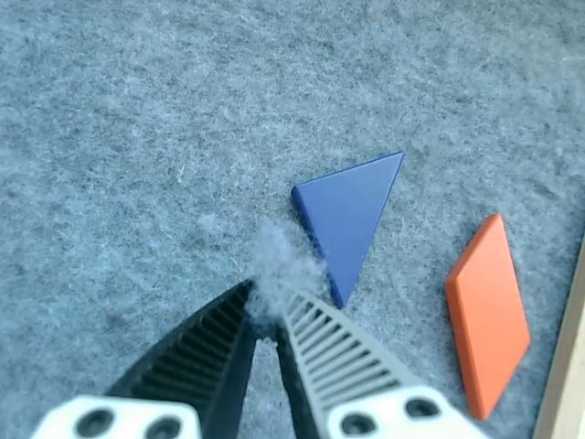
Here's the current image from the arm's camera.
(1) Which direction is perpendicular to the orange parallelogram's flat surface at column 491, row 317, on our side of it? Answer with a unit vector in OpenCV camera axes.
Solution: x=0.17, y=-0.22, z=-0.96
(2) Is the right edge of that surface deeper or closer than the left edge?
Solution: Deeper
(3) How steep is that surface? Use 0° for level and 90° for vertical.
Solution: 2°
